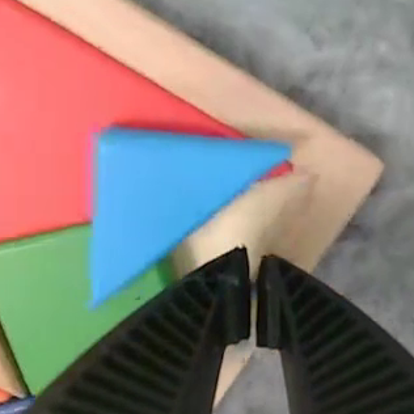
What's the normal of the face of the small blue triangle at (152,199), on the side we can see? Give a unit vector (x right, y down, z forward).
(-0.05, 0.42, -0.91)
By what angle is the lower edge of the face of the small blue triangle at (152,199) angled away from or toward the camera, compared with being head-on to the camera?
24 degrees away
